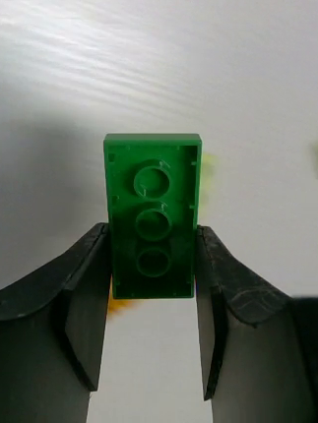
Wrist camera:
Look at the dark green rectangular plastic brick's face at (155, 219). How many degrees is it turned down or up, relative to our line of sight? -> Down by 28 deg.
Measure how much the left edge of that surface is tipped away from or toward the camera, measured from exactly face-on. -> Toward the camera by 4 deg.
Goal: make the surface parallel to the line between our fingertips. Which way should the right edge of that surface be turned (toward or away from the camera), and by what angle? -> Turn it toward the camera by 6 deg.
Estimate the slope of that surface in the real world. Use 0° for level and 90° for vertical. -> 19 deg.
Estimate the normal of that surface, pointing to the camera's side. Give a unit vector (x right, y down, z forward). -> [0.07, 0.45, -0.89]
